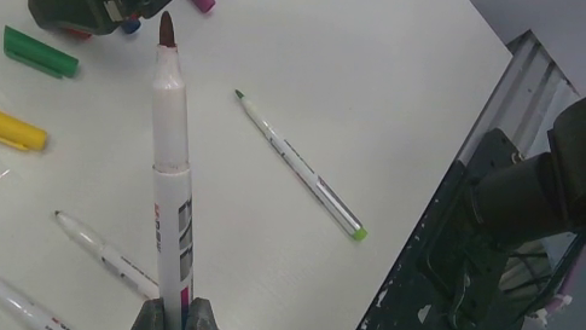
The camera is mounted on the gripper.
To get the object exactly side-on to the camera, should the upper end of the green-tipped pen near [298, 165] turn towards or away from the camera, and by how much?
Turn it 7° away from the camera.
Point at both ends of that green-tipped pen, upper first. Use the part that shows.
[234, 93] and [363, 239]
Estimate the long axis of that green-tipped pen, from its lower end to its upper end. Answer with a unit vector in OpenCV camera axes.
x=-0.66, y=-0.74, z=-0.11
